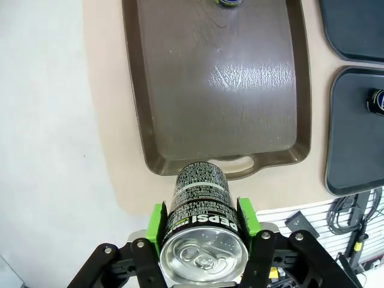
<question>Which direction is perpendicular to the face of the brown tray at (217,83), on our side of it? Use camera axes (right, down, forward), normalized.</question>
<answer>x=-0.07, y=0.32, z=-0.95</answer>
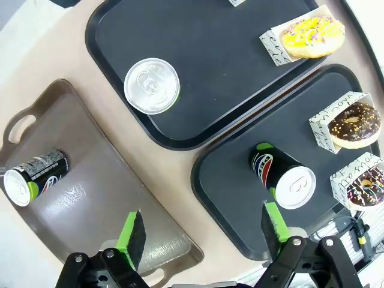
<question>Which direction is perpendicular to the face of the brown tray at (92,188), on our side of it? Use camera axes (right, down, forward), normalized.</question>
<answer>x=0.02, y=0.24, z=-0.97</answer>
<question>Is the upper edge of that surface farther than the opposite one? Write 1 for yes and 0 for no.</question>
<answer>0</answer>
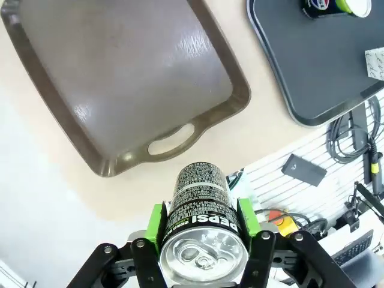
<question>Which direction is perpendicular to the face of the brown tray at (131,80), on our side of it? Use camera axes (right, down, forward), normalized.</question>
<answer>x=0.04, y=0.42, z=-0.90</answer>
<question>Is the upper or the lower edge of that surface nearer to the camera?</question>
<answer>upper</answer>
